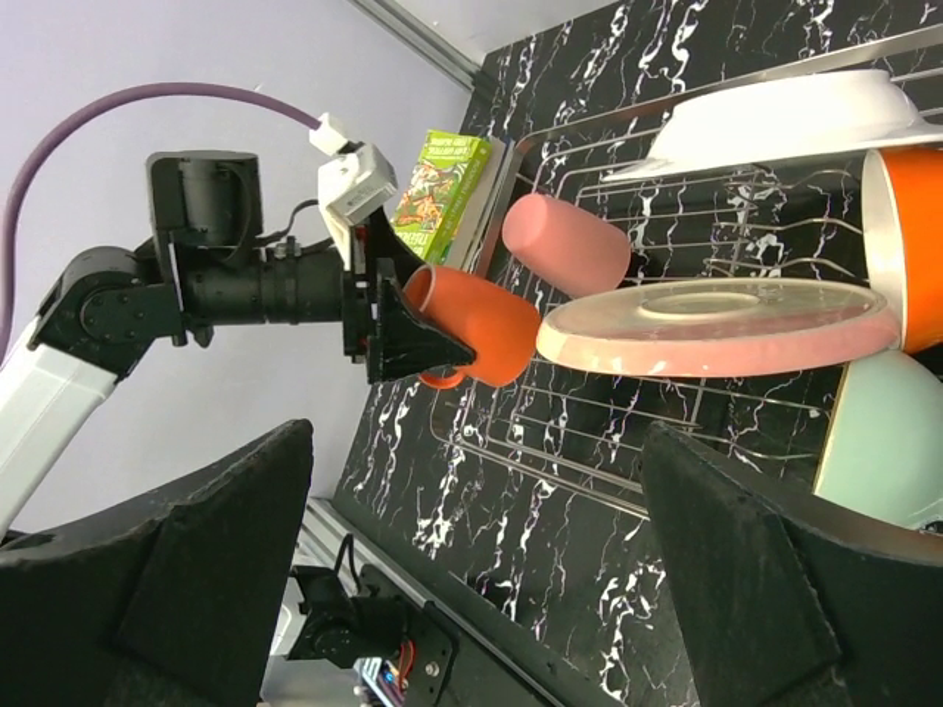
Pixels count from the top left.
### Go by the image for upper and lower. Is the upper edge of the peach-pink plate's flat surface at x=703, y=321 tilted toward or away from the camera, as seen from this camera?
away

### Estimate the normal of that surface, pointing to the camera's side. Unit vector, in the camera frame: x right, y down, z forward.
(-0.14, -0.96, -0.25)

